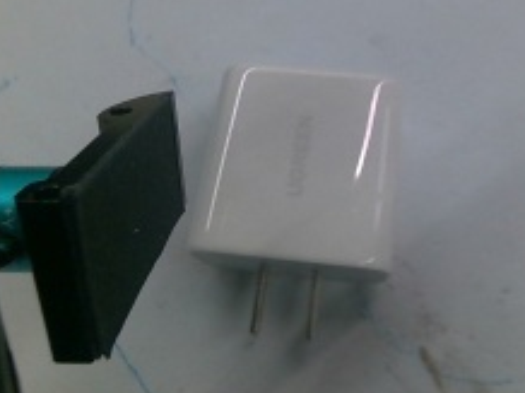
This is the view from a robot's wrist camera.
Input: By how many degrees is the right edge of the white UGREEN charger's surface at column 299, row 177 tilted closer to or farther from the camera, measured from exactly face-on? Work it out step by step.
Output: Normal (right, down, forward): [-0.11, -0.29, -0.95]
Result: 3 deg closer to the camera.
